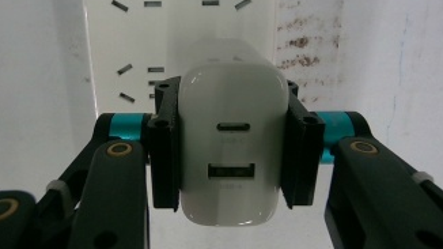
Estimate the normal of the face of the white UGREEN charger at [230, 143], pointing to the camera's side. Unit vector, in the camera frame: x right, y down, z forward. (0.09, 0.37, -0.92)
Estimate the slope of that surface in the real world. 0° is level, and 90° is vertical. 2 degrees
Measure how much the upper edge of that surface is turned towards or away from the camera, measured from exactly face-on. Towards by 26 degrees
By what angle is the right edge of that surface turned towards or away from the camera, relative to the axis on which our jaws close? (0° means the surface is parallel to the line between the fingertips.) 0 degrees
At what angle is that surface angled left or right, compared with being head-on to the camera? Right by 8 degrees
